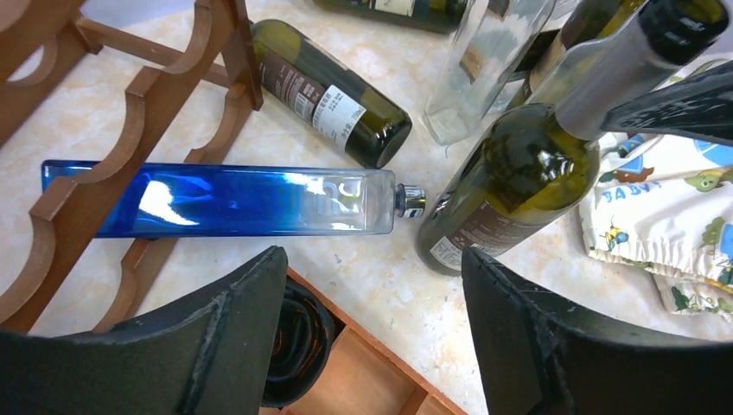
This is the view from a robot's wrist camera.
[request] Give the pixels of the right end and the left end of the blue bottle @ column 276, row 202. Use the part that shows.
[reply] column 424, row 202 and column 96, row 203
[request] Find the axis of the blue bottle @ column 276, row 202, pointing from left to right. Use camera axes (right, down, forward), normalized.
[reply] (0.97, 0.00, 0.25)
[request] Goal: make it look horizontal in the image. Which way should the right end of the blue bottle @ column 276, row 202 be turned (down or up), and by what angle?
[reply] 0°
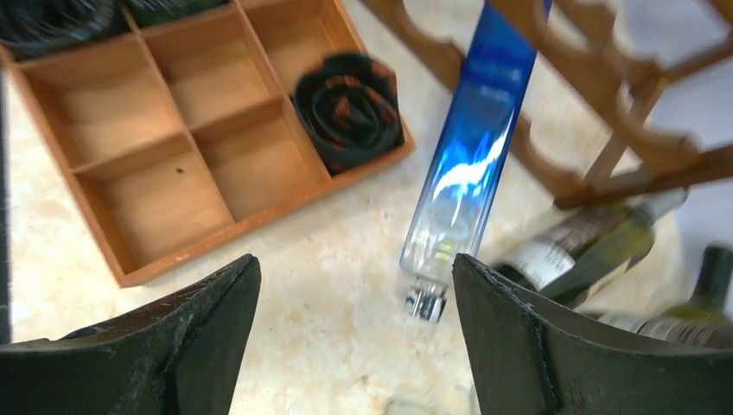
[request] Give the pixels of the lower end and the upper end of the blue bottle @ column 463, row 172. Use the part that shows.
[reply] column 416, row 316 and column 516, row 8
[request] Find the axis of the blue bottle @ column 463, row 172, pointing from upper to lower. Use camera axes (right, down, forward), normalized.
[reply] (-0.33, 0.94, -0.10)
